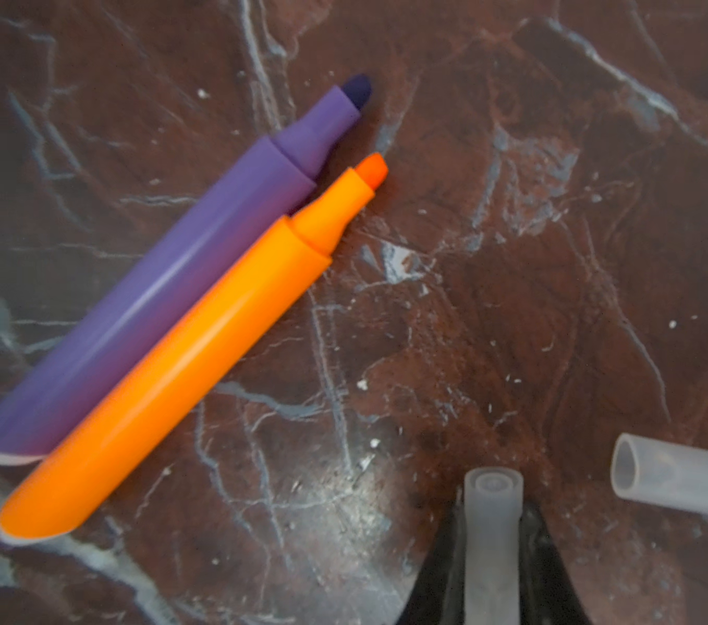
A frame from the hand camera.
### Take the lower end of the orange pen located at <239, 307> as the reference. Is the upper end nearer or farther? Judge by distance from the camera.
nearer

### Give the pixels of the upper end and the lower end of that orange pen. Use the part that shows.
<382, 158> and <13, 544>

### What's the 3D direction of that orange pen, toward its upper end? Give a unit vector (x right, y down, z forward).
[0.67, -0.70, -0.24]

